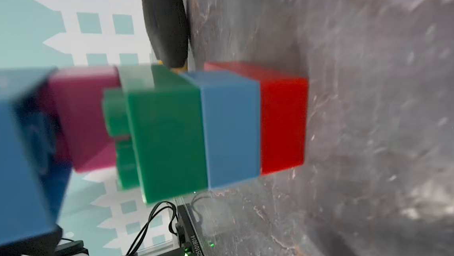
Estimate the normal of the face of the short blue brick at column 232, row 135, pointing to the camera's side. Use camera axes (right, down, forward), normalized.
(0.30, 0.25, -0.92)
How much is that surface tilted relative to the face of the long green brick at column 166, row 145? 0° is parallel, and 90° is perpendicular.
0°.
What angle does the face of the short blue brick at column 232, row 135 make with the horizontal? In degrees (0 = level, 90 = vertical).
87°.
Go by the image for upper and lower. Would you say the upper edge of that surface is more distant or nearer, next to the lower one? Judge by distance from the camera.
Nearer.
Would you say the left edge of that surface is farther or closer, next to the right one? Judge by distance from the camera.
Closer.
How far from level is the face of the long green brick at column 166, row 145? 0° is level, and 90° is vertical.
87°.
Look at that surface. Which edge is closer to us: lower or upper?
Upper.
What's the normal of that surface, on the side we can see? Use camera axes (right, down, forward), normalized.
(0.30, 0.26, -0.92)
